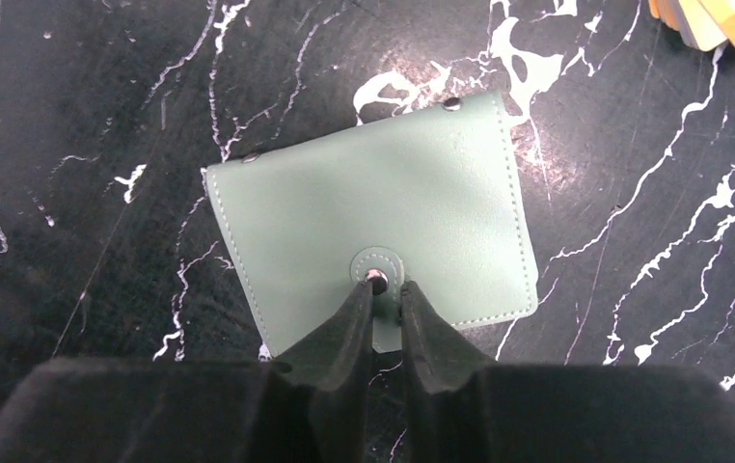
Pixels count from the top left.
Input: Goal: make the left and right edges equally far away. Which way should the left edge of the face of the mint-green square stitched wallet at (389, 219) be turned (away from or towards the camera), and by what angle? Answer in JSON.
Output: {"turn": "towards", "degrees": 1}
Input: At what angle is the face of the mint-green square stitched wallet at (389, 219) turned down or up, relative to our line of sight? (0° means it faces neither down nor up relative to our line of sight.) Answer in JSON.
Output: {"direction": "down", "degrees": 12}
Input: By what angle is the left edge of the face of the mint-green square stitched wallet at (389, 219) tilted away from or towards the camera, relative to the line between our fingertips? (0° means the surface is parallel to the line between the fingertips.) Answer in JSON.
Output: {"direction": "away", "degrees": 1}
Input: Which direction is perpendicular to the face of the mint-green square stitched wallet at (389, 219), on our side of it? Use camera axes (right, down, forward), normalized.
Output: x=-0.07, y=0.24, z=-0.97
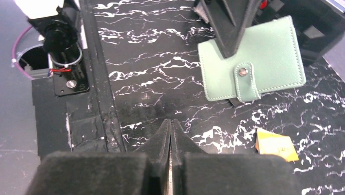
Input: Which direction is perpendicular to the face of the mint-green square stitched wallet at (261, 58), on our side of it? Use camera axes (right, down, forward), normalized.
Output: x=-0.51, y=-0.07, z=-0.86
